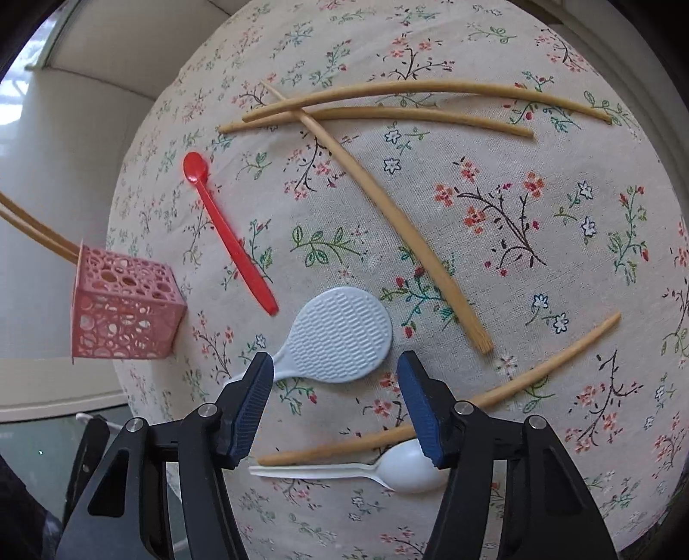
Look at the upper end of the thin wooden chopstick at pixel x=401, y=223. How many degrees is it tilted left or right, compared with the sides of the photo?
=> 39° left
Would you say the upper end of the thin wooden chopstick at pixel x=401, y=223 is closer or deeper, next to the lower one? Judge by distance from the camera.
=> deeper
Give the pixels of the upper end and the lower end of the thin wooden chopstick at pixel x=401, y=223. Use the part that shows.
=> x=296, y=109 and x=488, y=352
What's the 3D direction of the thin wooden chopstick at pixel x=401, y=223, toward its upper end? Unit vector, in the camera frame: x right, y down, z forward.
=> x=-0.53, y=-0.81, z=0.26
